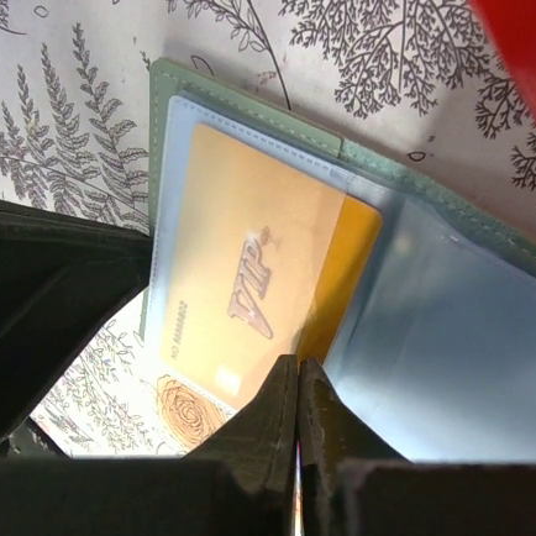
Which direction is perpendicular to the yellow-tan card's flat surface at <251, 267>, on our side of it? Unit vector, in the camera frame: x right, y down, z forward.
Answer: x=-0.56, y=0.32, z=-0.76
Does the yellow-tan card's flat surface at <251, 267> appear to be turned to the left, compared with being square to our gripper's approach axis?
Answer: Yep
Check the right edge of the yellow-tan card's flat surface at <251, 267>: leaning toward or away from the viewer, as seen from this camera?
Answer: Toward
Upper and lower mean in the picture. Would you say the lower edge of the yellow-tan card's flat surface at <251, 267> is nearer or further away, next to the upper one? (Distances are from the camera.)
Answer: Further away
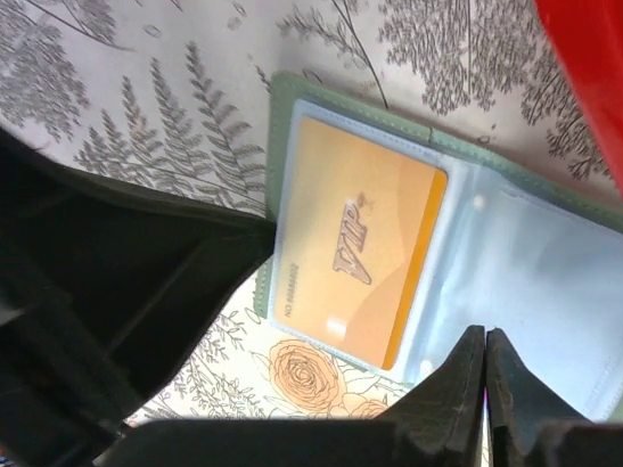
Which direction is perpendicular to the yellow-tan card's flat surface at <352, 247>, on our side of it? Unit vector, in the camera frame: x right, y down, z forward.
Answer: x=-0.52, y=0.33, z=-0.79
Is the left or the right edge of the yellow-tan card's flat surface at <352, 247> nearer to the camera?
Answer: Right
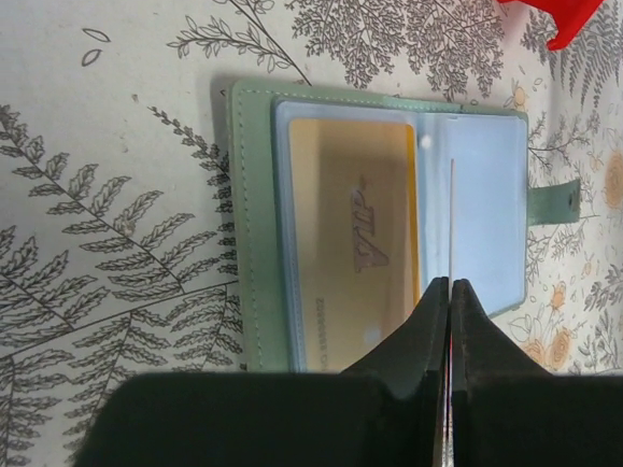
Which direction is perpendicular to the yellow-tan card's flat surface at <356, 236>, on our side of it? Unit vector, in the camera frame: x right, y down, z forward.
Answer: x=0.55, y=0.08, z=-0.83
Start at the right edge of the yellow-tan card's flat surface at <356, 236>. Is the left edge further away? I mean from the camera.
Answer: Nope
